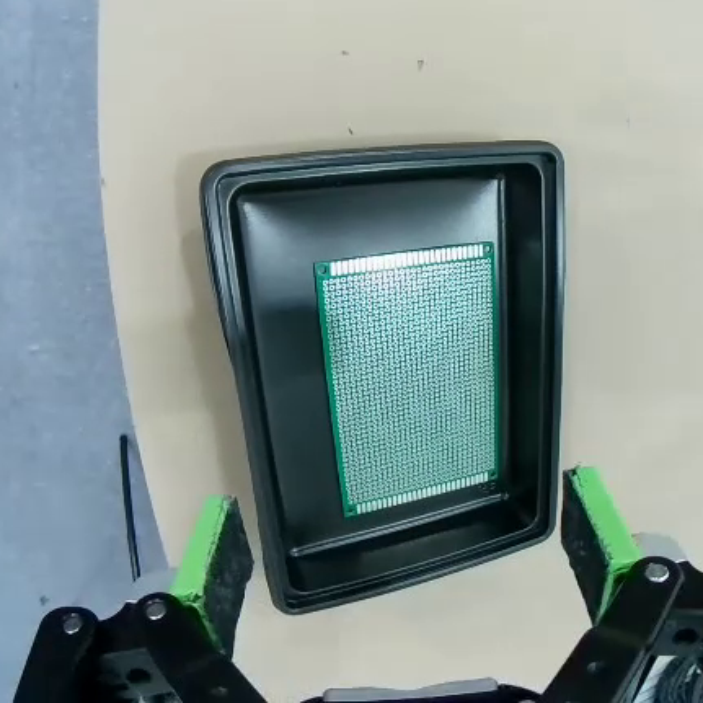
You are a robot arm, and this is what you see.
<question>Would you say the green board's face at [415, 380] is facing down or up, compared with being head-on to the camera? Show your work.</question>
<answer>Normal (right, down, forward): x=0.28, y=0.30, z=-0.91
Result: Down</answer>
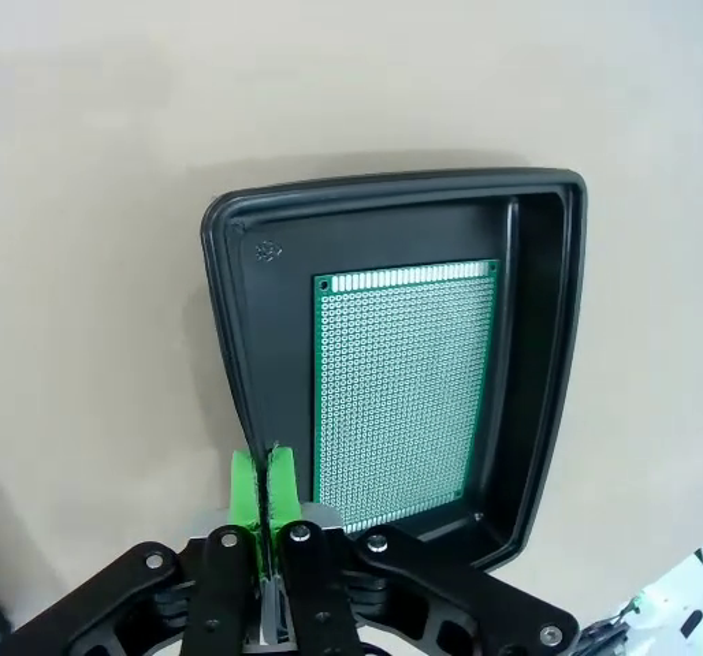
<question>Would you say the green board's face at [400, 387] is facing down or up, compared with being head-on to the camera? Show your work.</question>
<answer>Normal (right, down, forward): x=0.36, y=0.34, z=-0.87
Result: Down</answer>
